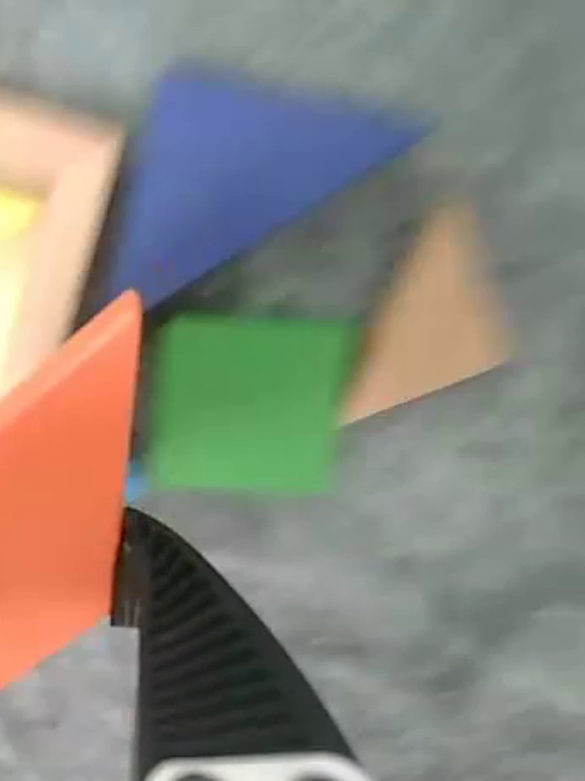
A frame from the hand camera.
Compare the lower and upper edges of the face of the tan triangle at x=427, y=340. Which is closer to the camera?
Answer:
The upper edge.
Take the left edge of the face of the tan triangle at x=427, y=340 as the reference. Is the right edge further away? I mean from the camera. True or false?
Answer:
True.
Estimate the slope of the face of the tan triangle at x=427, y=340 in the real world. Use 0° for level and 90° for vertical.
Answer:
6 degrees.
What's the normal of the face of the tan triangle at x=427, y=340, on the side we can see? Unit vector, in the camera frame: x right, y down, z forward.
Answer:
(0.35, 0.30, -0.89)
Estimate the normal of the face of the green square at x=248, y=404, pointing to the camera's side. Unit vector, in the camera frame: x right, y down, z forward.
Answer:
(0.28, 0.30, -0.91)
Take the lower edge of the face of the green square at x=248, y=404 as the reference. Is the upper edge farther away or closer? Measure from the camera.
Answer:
Closer.
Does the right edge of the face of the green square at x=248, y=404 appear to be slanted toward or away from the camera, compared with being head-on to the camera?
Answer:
Away.
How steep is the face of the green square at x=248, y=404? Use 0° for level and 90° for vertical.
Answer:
2 degrees.
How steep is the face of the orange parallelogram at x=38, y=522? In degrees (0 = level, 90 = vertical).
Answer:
11 degrees.
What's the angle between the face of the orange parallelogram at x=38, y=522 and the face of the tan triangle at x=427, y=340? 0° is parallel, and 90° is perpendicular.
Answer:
11 degrees.
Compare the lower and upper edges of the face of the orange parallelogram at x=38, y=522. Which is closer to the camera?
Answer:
The upper edge.
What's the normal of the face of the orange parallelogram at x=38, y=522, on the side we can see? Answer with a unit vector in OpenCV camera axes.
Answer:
(0.32, 0.48, -0.82)
